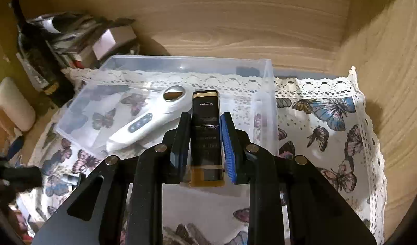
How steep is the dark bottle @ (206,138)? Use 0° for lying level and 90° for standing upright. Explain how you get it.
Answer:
Ends: upper (205,89); lower (206,187)
Axis, lower to upper (right, down, forward): x=-0.02, y=-0.91, z=0.42
Up: x=-0.09, y=-0.50, z=-0.86
Result: 5°
